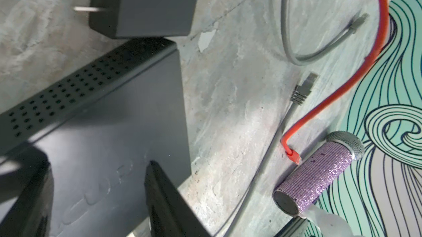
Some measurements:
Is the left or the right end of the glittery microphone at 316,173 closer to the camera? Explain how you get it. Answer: Ends: right 354,135; left 280,208
Axis, left to right (right, down, forward): (0.64, -0.41, 0.65)
Result: the left end
